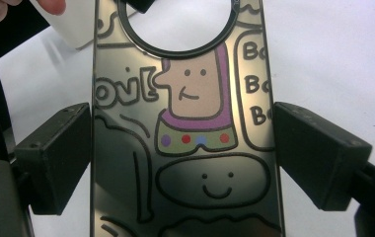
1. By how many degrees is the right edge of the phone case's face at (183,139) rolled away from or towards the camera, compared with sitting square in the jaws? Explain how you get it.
Normal (right, down, forward): (0.07, -0.09, -0.99)
Line between the fingertips: (0.99, 0.01, 0.11)
Result: 2 degrees towards the camera.
